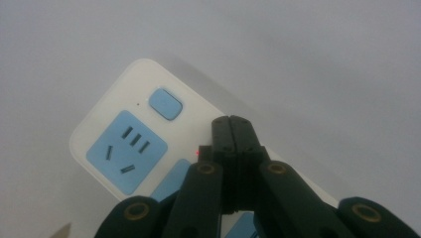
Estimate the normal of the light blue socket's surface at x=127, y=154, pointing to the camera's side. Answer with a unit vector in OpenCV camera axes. (-0.07, -0.14, -0.99)
